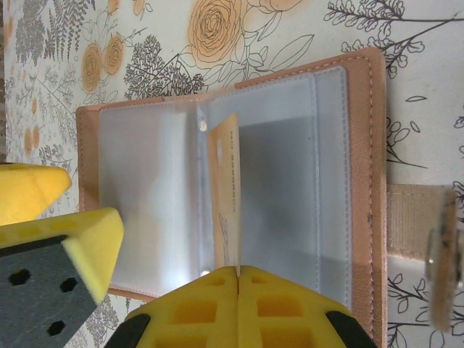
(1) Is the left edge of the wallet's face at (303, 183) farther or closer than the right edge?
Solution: farther
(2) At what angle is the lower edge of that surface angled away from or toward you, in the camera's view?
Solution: 4 degrees away
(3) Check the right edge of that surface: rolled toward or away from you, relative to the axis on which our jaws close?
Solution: toward
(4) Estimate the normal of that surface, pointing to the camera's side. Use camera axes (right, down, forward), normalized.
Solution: (-0.66, 0.03, -0.75)
